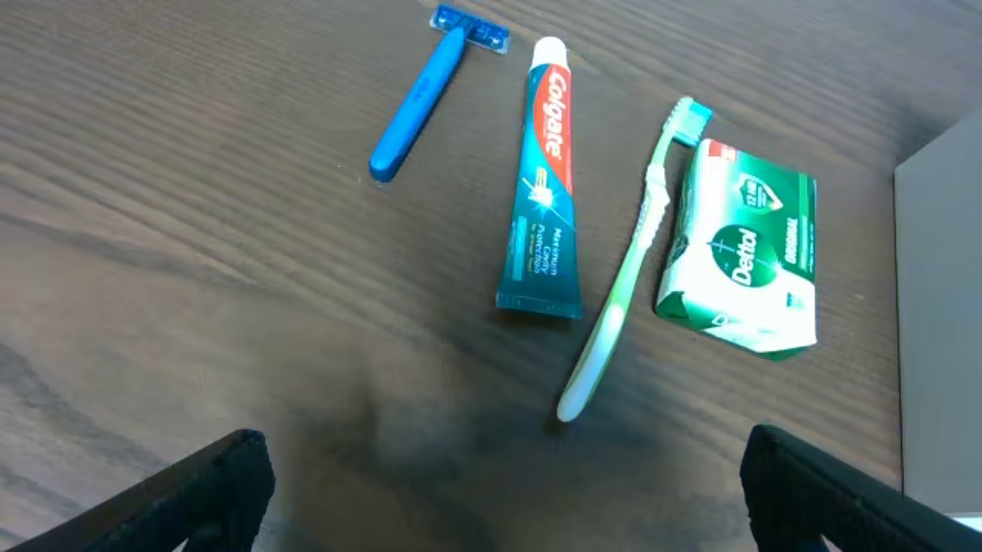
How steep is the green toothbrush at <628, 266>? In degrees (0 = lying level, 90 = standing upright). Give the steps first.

Ends: upper <685, 96>; lower <574, 426>
Axis, lower to upper (right, down, forward): (0.40, -0.78, 0.49)
Up: (0.15, -0.45, -0.88)
Result: 1°.

